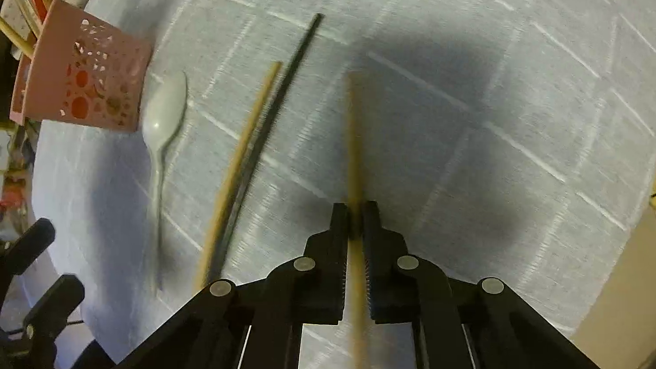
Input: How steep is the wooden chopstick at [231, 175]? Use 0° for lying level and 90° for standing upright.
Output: 0 degrees
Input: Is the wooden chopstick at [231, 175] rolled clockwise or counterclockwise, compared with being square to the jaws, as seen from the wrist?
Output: Clockwise
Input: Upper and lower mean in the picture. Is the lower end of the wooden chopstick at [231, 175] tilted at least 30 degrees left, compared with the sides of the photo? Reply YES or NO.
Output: NO
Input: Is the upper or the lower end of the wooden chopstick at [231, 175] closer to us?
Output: Upper
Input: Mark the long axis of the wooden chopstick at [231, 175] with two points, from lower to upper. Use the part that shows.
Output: [198, 293] and [279, 61]
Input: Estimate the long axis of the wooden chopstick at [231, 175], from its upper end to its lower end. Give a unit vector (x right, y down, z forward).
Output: x=-0.38, y=0.91, z=0.14
